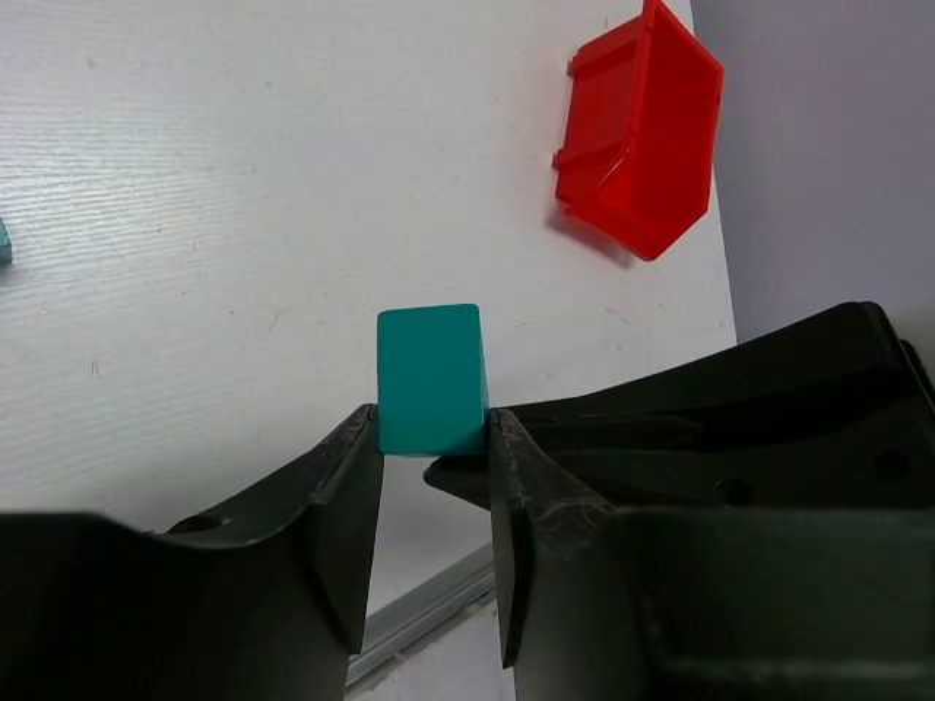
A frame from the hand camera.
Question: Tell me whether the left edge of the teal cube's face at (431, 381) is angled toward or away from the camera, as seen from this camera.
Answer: away

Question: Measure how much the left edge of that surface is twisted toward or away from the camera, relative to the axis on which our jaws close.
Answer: away by 7 deg

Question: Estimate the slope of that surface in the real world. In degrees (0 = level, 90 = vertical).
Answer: 47 deg

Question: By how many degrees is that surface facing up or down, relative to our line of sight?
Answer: up by 8 deg

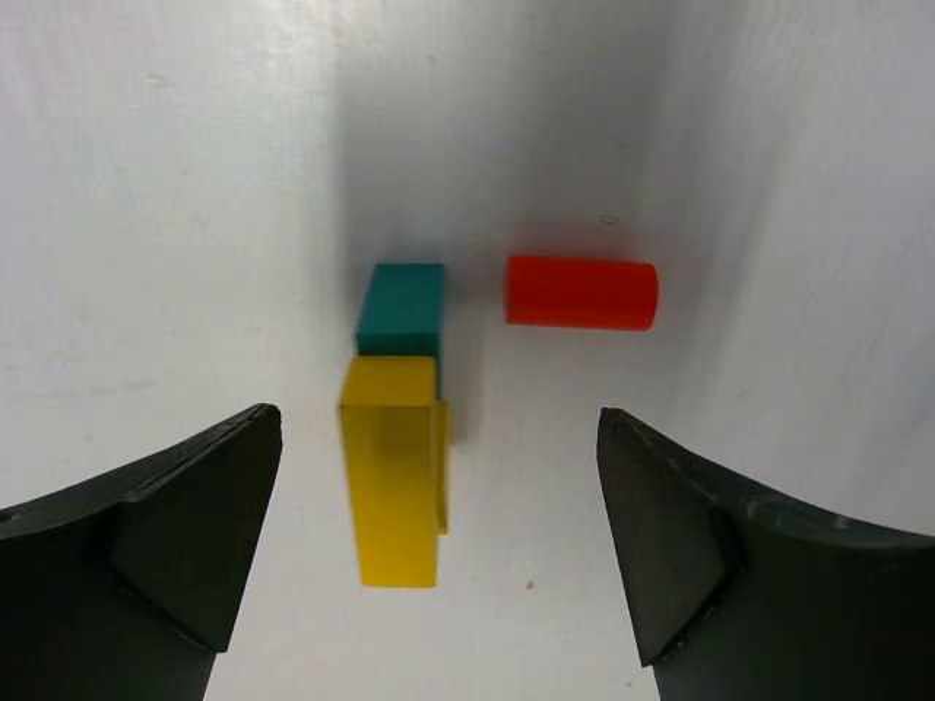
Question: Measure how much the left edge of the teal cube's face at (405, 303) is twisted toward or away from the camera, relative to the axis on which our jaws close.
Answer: toward by 1 deg

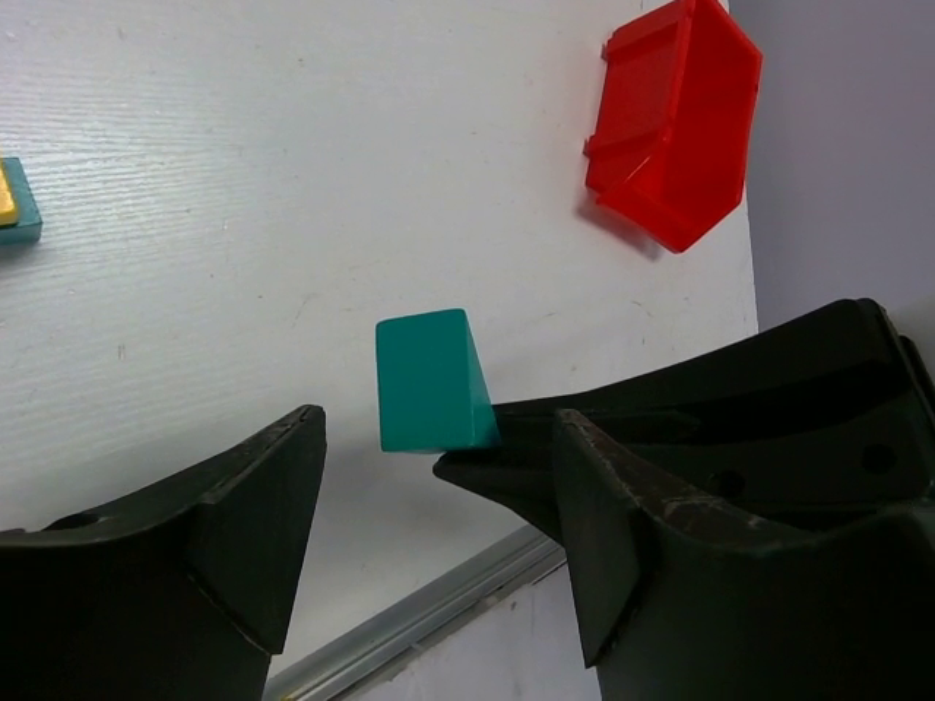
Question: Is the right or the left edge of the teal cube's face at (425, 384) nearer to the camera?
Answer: right

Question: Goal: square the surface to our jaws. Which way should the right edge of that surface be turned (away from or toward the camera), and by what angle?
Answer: turn it away from the camera by 15 deg

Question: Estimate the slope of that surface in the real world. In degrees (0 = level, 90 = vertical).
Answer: 54 deg

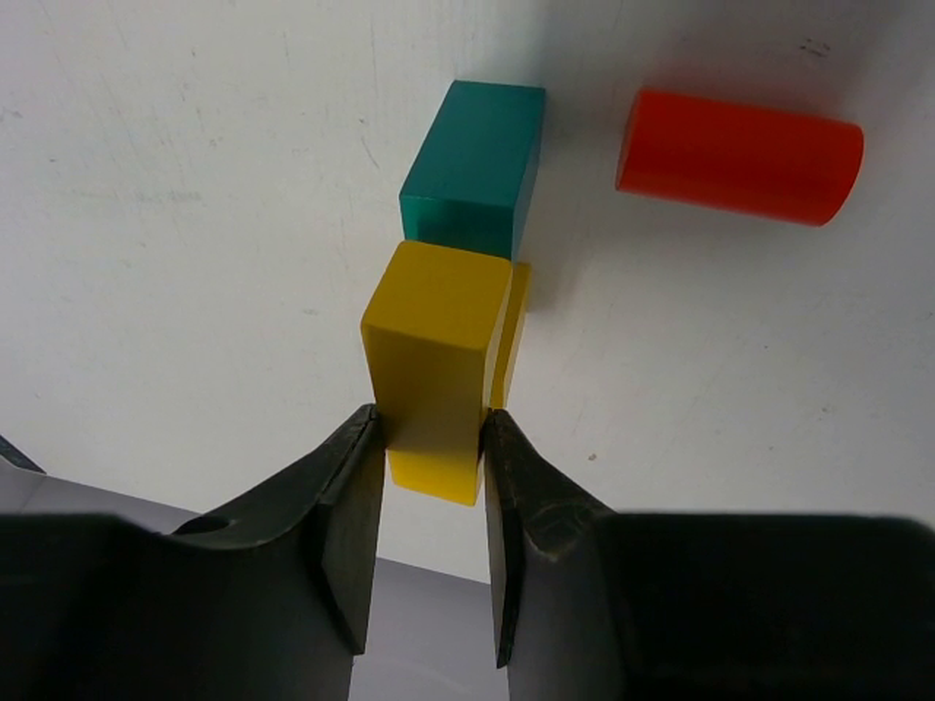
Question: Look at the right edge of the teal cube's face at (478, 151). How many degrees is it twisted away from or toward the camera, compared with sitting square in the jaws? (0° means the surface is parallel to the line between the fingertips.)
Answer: away by 1 deg

